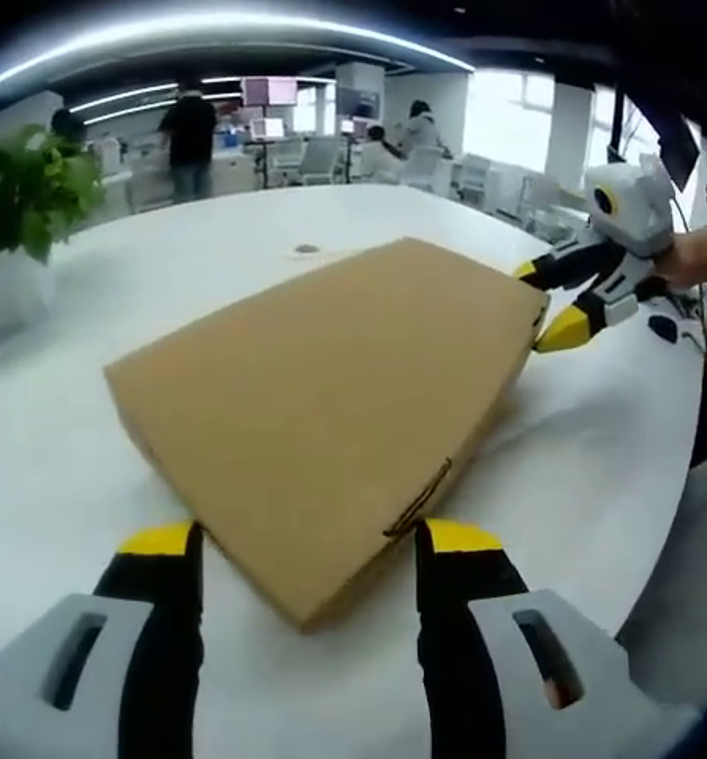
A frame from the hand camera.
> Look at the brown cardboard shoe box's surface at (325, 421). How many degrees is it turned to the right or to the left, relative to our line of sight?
5° to the right
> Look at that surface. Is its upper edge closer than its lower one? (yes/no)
no
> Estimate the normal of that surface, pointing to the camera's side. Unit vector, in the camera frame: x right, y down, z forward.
(0.12, -0.72, -0.68)
